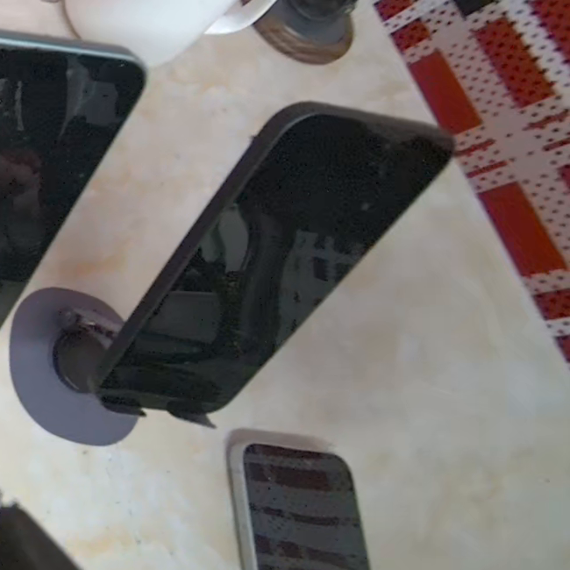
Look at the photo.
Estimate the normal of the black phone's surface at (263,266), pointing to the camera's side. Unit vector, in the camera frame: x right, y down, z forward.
[0.55, 0.64, -0.55]
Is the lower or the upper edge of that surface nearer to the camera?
upper
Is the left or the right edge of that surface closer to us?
left
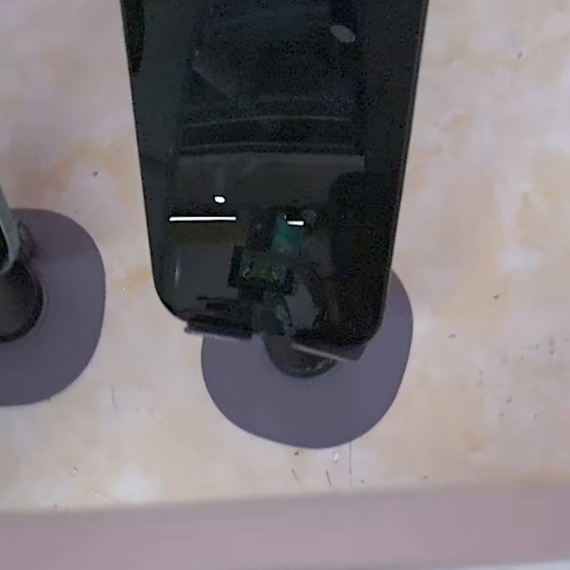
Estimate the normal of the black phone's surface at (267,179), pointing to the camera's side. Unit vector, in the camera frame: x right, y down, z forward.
[-0.16, 0.41, -0.90]
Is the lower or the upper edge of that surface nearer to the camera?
upper
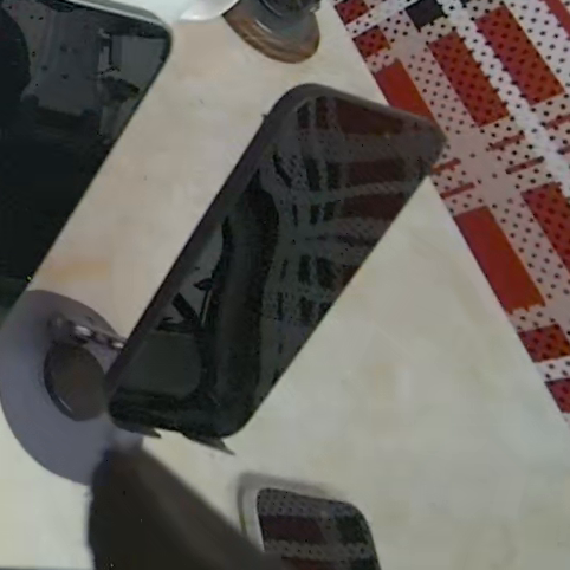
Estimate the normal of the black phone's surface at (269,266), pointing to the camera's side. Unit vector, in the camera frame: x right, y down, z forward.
[0.58, 0.58, -0.57]
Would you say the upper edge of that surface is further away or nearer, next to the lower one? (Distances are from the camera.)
nearer
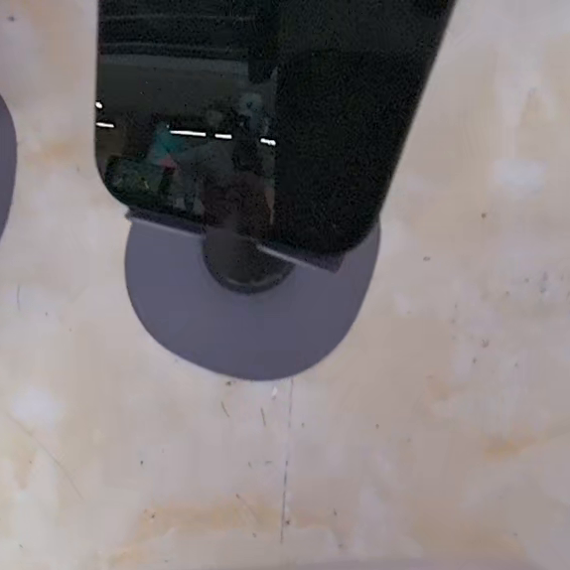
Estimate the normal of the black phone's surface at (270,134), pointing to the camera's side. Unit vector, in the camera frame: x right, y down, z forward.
[-0.07, 0.48, -0.88]
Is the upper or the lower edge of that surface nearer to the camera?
upper
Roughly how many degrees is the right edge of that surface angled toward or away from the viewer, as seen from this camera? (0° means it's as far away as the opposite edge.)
5° toward
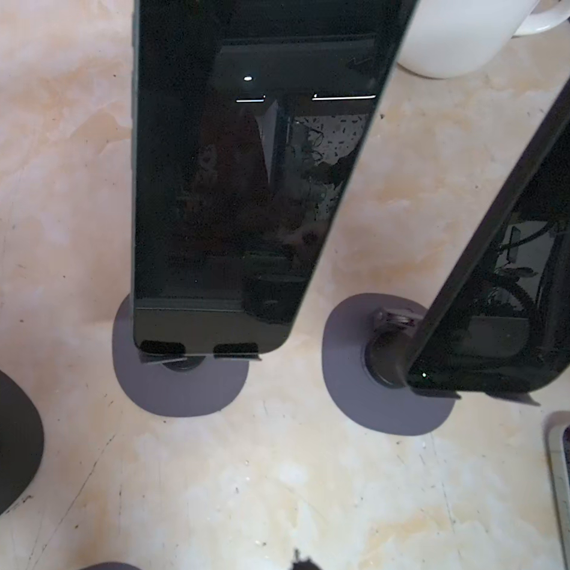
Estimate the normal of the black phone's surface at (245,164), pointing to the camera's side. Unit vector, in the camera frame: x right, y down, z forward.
[0.28, 0.62, -0.73]
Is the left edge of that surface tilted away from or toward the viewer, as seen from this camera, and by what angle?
14° toward
